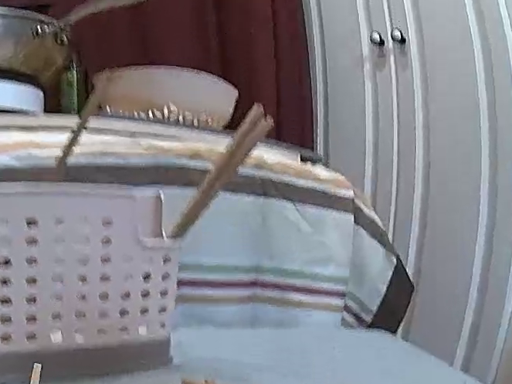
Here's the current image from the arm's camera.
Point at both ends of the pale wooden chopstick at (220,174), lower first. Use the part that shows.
(172,240) and (267,109)
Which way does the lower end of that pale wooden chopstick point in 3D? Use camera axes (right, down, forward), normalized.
x=-0.61, y=0.79, z=-0.08
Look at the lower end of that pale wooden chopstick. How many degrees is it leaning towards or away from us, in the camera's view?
4 degrees towards.
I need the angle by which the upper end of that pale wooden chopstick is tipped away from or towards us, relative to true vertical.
1 degree away.
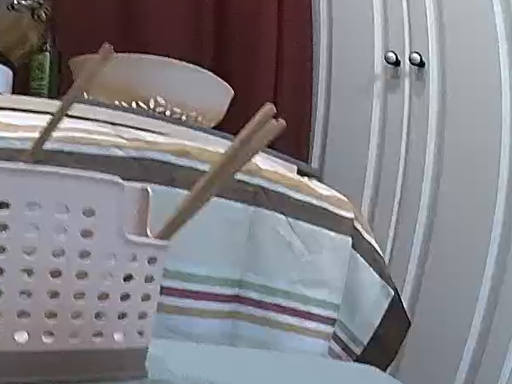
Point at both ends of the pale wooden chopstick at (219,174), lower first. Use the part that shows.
(159,240) and (279,111)
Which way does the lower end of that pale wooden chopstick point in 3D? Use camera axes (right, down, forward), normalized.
x=-0.68, y=0.72, z=-0.13
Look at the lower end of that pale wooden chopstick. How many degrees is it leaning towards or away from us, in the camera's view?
6 degrees towards.
